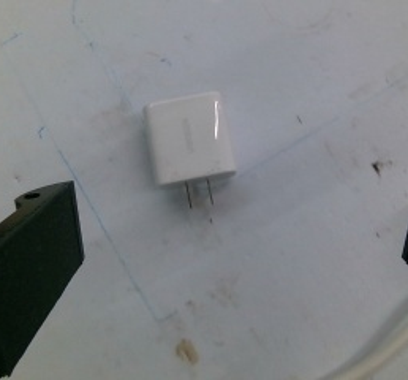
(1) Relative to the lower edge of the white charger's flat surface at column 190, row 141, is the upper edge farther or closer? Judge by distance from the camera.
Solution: farther
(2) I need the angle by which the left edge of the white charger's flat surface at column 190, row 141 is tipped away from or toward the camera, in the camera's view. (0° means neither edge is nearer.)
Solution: 3° away from the camera
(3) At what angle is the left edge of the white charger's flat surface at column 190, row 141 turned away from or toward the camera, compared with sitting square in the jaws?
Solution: 0°
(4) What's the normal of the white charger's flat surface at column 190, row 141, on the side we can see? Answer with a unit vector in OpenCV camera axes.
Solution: [-0.02, -0.15, -0.99]
